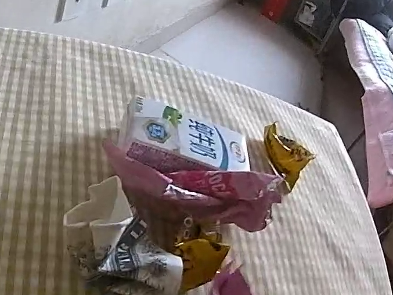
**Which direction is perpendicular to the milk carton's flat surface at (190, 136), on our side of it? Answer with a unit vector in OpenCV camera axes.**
[0.47, -0.60, -0.65]

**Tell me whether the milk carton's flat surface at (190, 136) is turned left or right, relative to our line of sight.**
Right

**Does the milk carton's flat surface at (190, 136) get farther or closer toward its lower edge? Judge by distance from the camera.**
Closer

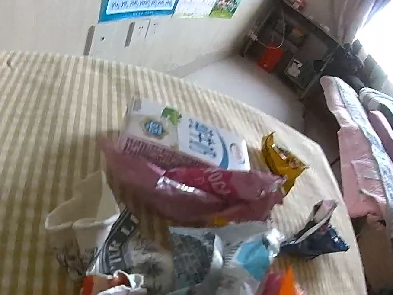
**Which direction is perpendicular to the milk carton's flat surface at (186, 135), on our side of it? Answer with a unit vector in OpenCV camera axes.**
[0.46, -0.62, -0.63]

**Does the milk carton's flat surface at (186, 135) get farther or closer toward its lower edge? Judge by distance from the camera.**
Closer

